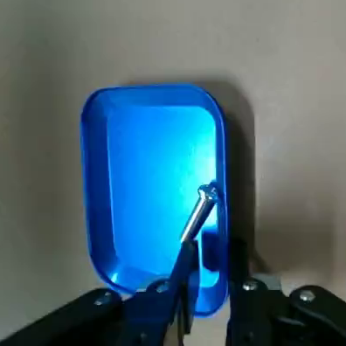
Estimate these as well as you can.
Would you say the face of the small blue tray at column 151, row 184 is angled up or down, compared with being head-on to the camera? down
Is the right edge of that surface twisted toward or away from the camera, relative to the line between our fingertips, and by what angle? 24° toward
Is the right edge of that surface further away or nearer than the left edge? nearer
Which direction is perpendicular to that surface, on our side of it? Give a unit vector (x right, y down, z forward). x=-0.56, y=0.19, z=-0.81
